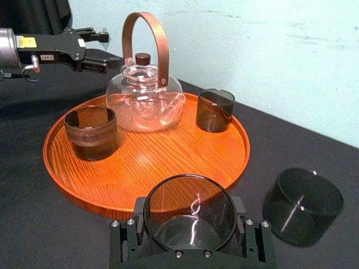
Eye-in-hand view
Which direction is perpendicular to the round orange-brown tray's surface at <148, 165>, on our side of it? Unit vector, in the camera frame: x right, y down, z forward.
x=0.06, y=-0.82, z=-0.56
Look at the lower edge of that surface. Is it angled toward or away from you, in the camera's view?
toward me
